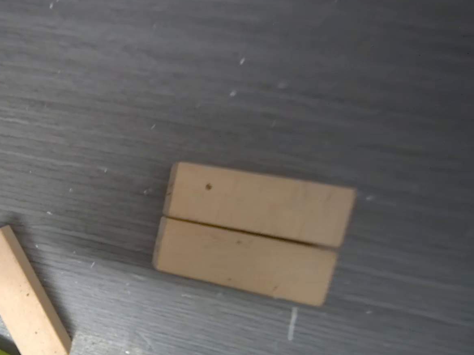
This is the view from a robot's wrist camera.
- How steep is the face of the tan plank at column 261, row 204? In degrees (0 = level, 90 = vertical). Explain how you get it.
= Normal (right, down, forward): [0.38, -0.04, -0.93]
Up: [0.37, -0.02, -0.93]
Result: 1°.
